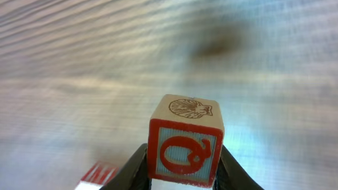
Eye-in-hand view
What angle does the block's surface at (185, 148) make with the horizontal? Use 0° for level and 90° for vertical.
8 degrees.
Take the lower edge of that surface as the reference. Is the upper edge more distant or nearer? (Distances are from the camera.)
Nearer.
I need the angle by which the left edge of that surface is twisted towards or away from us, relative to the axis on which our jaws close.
6 degrees away.
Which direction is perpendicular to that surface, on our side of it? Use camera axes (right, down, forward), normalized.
[-0.18, 0.26, -0.95]
